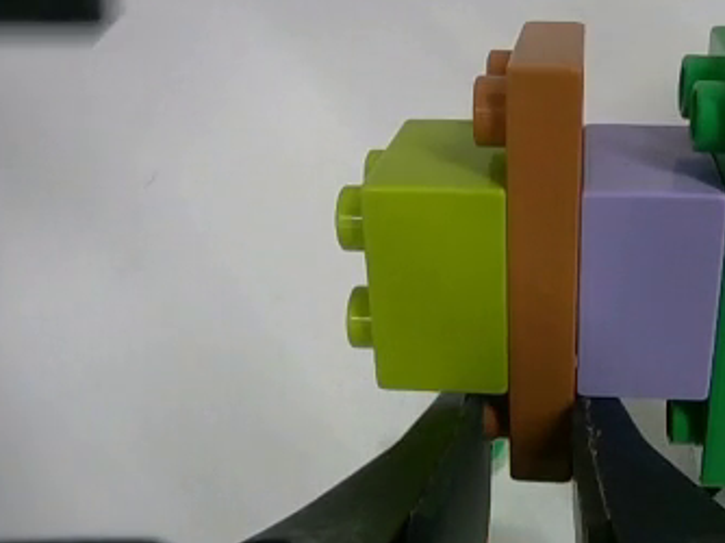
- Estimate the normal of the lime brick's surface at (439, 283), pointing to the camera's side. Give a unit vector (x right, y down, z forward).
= (-0.29, 0.42, -0.86)
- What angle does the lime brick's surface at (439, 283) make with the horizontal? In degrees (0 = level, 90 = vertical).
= 48°
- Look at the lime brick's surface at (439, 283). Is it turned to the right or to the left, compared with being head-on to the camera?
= to the left
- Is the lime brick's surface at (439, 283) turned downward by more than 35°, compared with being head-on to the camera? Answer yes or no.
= no
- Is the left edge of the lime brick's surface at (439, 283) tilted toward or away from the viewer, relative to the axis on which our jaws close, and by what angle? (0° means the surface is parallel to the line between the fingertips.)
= 5° away from the viewer
